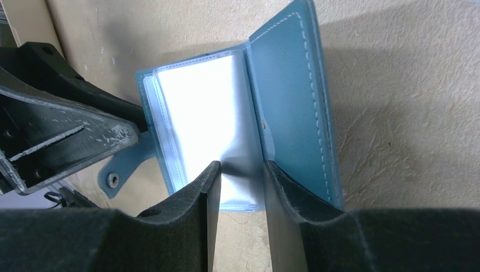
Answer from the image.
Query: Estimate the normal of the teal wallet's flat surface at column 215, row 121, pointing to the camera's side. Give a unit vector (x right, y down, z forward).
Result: x=-0.43, y=0.32, z=-0.85
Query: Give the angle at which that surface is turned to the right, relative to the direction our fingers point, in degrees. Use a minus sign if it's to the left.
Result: -27
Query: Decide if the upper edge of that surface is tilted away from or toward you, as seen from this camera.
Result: Toward.
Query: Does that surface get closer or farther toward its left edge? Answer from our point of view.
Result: Farther.
